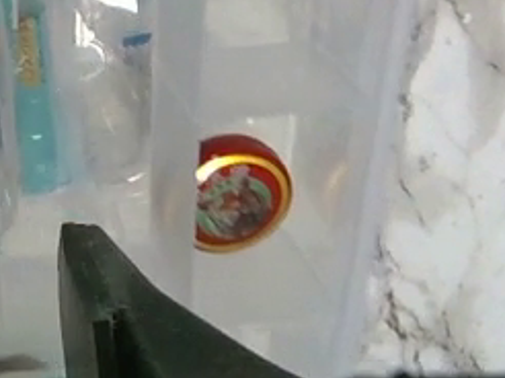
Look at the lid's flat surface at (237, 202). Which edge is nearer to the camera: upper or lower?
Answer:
Upper
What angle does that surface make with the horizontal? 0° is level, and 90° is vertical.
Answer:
5 degrees
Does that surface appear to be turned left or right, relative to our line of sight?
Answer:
Right
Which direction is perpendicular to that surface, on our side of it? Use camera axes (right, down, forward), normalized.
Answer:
[0.39, 0.57, -0.73]
